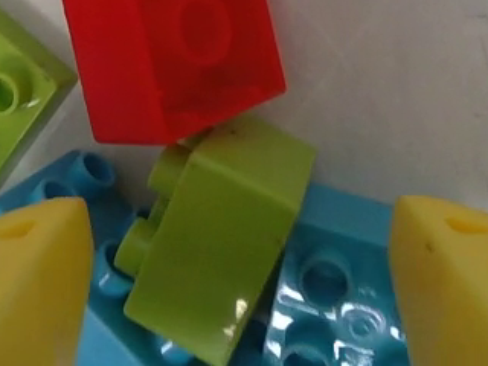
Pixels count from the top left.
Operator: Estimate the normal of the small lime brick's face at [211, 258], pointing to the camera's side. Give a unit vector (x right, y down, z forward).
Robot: x=-0.17, y=0.34, z=-0.92
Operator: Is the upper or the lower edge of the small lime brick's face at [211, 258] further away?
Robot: lower
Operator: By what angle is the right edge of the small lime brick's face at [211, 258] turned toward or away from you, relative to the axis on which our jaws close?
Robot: 11° toward
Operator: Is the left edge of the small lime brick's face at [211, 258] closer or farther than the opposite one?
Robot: farther
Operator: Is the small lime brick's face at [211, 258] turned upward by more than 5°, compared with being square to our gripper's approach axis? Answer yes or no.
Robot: yes
